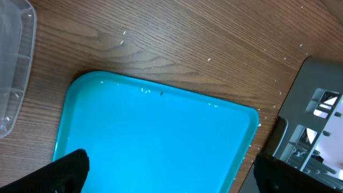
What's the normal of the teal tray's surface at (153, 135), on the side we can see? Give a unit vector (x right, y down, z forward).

x=0.38, y=0.31, z=-0.87

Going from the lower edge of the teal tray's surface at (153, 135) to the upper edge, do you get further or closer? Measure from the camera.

Closer

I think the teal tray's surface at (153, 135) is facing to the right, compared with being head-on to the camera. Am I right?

Yes

